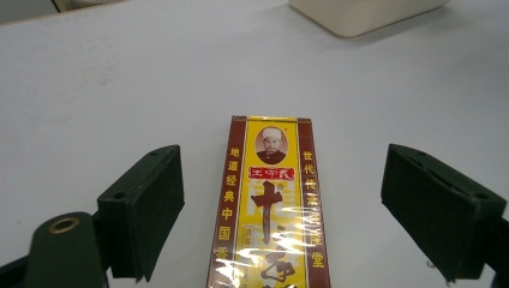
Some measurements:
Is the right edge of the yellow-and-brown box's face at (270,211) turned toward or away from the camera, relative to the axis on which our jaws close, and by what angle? away by 1 degree
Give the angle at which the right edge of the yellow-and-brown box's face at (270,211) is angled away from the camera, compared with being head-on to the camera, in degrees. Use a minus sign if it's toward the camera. 4
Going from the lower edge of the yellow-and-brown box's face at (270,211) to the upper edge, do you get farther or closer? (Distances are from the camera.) farther
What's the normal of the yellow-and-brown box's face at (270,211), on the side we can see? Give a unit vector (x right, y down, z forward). x=0.02, y=-0.64, z=-0.77
